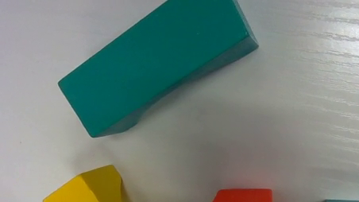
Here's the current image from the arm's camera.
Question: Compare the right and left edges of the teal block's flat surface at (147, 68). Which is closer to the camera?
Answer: Right.

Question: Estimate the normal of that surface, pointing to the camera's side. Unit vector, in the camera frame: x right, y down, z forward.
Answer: [-0.35, 0.04, -0.94]

